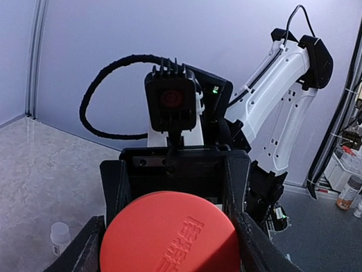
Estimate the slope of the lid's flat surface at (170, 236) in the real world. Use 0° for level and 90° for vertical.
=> 48°.
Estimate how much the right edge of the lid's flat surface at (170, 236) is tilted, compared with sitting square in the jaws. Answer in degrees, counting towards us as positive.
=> 0
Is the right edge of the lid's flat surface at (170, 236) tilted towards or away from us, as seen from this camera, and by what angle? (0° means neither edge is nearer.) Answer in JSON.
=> {"direction": "none", "degrees": 0}
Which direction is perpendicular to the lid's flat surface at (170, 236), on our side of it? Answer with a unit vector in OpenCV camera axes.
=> x=0.04, y=-0.31, z=-0.95
